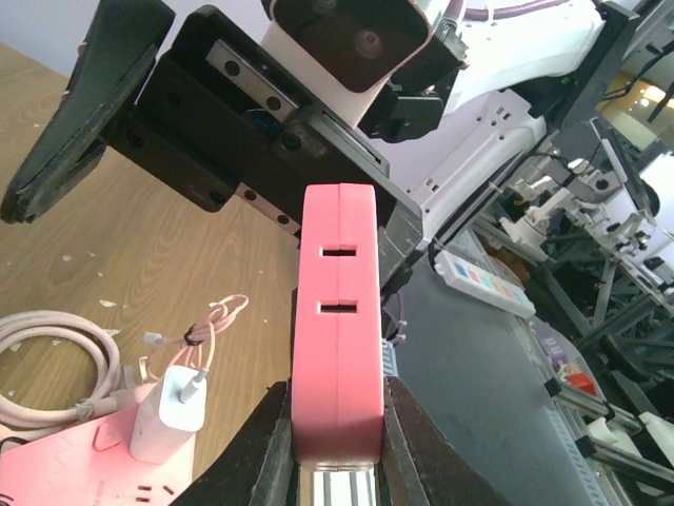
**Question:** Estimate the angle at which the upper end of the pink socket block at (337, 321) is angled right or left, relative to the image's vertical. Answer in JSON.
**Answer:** {"direction": "right", "degrees": 2}

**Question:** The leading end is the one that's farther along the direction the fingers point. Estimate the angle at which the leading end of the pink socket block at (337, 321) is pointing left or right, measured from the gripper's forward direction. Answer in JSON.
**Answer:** {"direction": "right", "degrees": 3}

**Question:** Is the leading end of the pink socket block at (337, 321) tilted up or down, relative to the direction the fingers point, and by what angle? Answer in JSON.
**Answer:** {"direction": "up", "degrees": 37}

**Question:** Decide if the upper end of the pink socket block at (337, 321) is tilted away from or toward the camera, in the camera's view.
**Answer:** Away

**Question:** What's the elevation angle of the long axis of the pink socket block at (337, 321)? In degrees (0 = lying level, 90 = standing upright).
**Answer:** 24 degrees

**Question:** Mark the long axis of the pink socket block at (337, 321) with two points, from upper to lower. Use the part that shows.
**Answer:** (341, 184) and (333, 470)

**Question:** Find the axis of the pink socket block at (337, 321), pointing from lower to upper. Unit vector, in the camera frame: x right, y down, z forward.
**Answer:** x=0.03, y=-0.88, z=0.48

